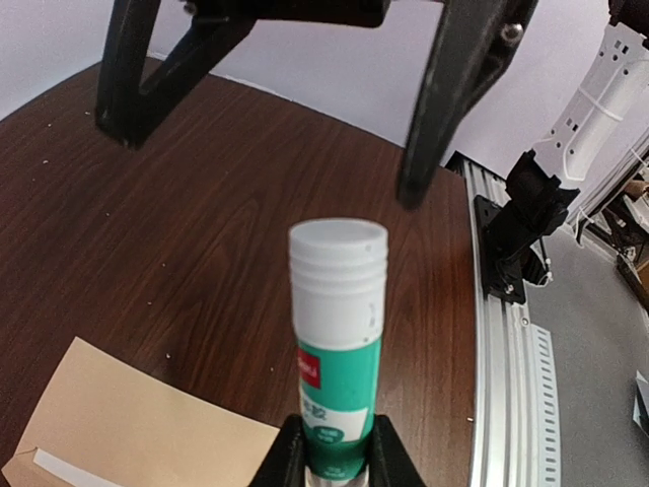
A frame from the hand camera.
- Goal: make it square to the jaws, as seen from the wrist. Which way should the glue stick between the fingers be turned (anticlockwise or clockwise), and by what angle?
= turn it anticlockwise by 1 degree
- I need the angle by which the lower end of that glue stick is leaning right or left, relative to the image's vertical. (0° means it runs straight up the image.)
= left by 1 degree
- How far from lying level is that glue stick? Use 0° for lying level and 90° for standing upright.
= 54 degrees
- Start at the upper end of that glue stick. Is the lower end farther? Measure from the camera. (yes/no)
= yes
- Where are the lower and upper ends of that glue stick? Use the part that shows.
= <334, 486> and <339, 219>
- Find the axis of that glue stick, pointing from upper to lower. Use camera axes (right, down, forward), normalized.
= (0.00, 0.96, 0.29)
